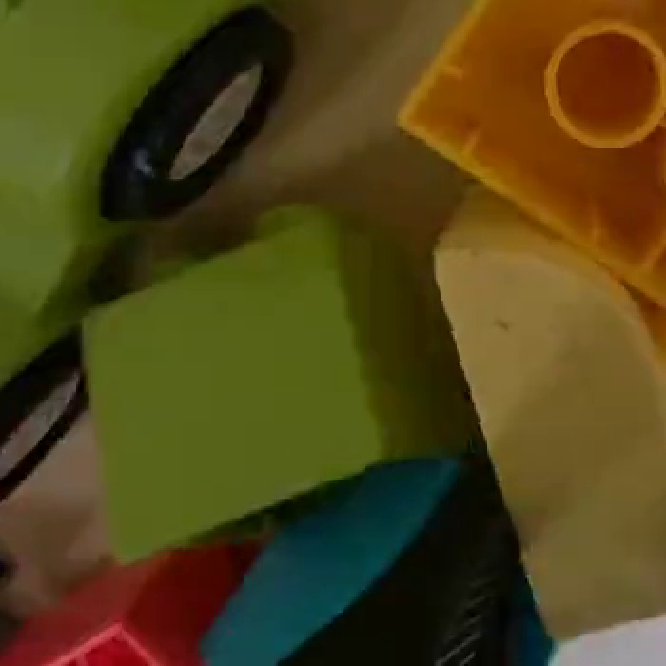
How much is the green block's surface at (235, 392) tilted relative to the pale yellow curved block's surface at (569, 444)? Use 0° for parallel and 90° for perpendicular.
23°
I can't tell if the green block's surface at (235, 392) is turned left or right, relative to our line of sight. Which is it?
Left
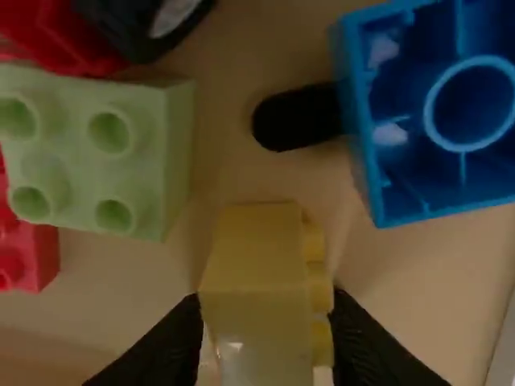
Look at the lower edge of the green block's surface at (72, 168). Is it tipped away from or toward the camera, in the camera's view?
Away from the camera
